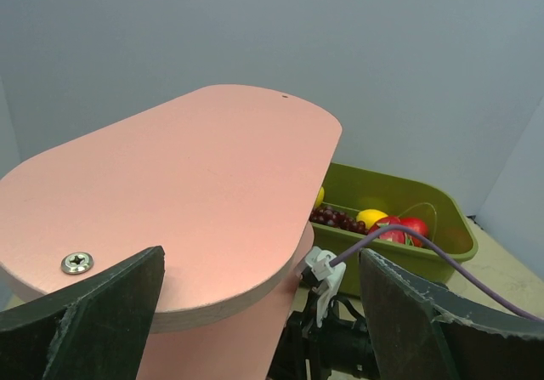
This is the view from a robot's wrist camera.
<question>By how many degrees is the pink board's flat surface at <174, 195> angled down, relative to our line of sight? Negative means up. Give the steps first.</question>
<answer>Normal (right, down, forward): x=0.16, y=-0.85, z=-0.50
Result: -57</answer>
